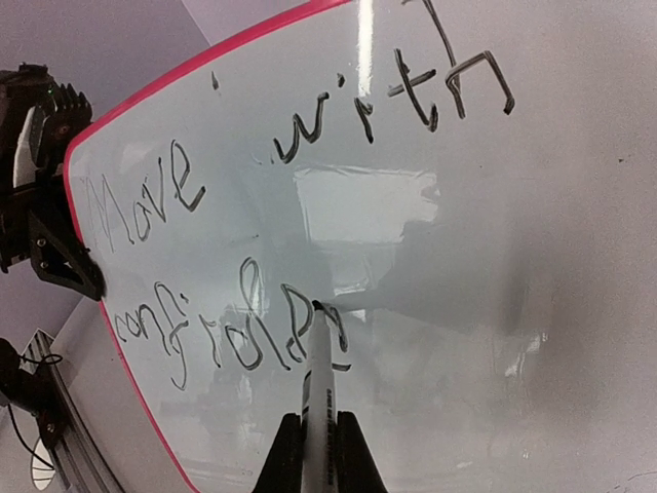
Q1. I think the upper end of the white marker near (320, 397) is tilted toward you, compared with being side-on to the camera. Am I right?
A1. no

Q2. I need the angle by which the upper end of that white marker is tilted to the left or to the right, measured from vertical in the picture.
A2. to the right by 1 degree

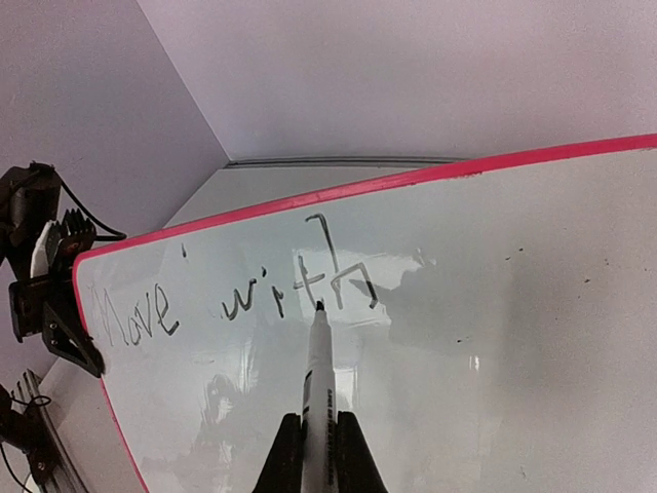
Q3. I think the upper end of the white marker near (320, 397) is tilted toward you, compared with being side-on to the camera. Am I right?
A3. no

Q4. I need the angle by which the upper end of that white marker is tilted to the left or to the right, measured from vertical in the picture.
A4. to the right by 2 degrees

